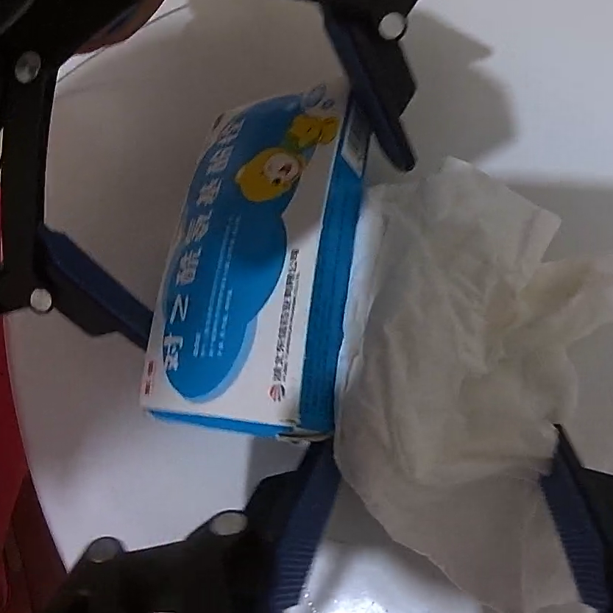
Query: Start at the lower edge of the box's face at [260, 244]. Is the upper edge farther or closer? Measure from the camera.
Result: Farther
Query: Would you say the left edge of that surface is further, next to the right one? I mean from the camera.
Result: Yes
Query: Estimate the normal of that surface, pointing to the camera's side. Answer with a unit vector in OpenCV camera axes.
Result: x=-0.35, y=-0.32, z=-0.88
